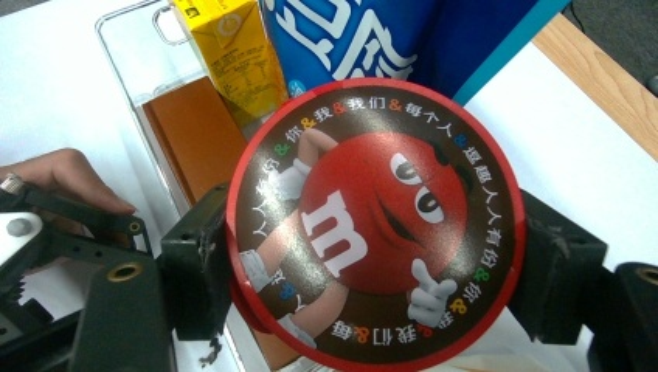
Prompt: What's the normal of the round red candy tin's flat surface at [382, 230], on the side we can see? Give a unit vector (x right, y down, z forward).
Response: (-0.01, -0.18, -0.98)

